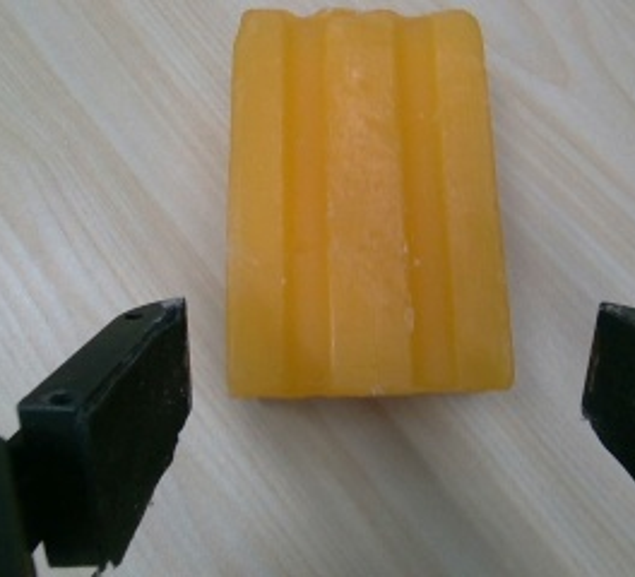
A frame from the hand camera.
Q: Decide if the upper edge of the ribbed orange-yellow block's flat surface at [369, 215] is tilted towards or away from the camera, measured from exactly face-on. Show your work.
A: Normal (right, down, forward): (-0.02, -0.20, -0.98)
Result: Away.
